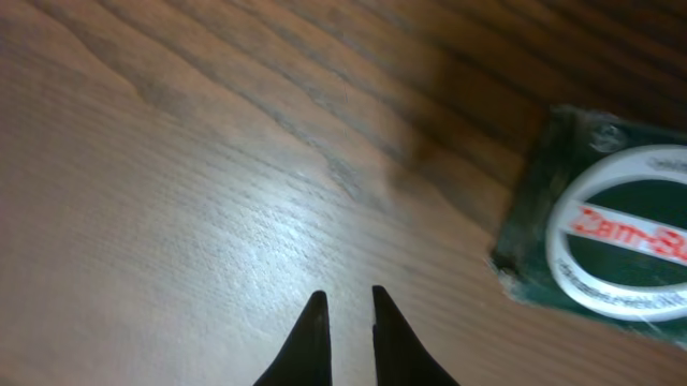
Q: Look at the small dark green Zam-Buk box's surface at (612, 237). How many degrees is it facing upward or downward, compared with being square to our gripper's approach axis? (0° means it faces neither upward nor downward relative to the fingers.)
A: Upward by 10 degrees
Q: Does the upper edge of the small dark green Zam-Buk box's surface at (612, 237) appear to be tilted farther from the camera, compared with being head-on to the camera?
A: No
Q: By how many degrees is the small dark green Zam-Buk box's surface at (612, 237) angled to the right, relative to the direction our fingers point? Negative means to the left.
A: -11
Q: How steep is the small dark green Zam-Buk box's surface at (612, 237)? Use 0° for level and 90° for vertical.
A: 4 degrees
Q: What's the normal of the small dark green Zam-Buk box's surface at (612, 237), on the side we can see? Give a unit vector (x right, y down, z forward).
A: [-0.18, 0.25, -0.95]
